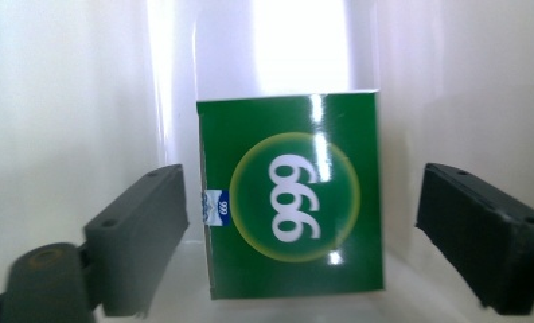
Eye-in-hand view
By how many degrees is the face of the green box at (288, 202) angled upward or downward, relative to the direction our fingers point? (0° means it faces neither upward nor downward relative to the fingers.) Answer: up by 16°
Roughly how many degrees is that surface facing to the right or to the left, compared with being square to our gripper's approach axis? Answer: left by 2°
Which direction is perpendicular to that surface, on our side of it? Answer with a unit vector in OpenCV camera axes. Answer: x=-0.05, y=0.04, z=-1.00
